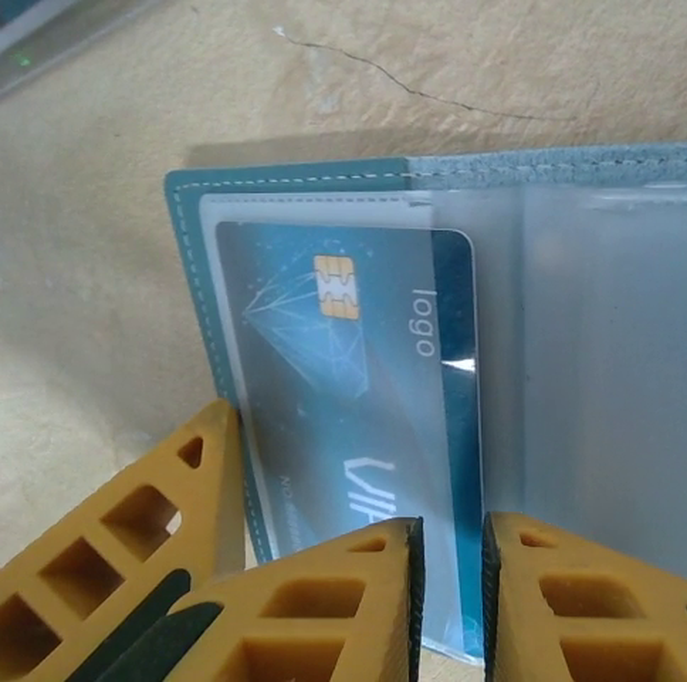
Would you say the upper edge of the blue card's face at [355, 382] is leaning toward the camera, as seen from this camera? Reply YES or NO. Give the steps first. Normal (right, down, forward): (-0.63, 0.34, -0.70)
Result: YES
